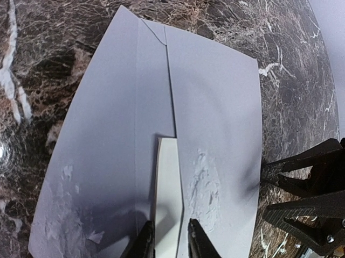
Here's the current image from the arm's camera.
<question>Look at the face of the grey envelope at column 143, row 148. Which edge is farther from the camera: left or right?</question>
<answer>the right edge</answer>
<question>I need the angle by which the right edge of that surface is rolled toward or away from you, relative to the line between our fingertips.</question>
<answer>30 degrees away from me</answer>
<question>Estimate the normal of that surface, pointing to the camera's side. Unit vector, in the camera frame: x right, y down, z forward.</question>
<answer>(0.51, -0.03, -0.86)</answer>
